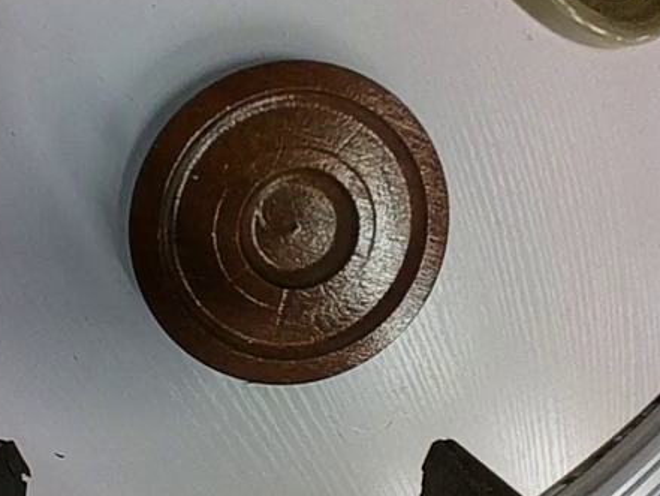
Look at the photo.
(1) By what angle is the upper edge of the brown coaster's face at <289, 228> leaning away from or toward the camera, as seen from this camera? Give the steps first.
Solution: Normal (right, down, forward): (0.33, 0.24, -0.91)
Result: 12 degrees toward
